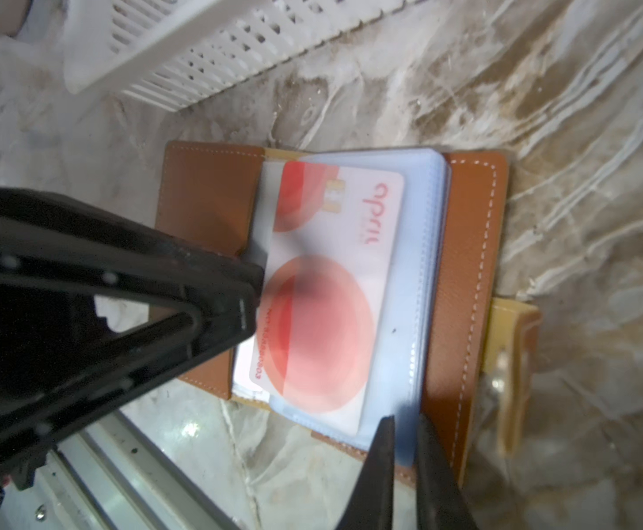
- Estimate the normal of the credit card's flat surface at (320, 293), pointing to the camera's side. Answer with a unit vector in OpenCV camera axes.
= x=-0.64, y=-0.02, z=-0.77
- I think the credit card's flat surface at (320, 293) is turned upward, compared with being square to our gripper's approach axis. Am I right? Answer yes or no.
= Yes
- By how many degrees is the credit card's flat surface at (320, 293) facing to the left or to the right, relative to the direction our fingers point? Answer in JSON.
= {"direction": "left", "degrees": 28}
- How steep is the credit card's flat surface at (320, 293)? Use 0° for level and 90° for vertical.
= 2°
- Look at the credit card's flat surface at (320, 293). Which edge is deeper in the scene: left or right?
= Left
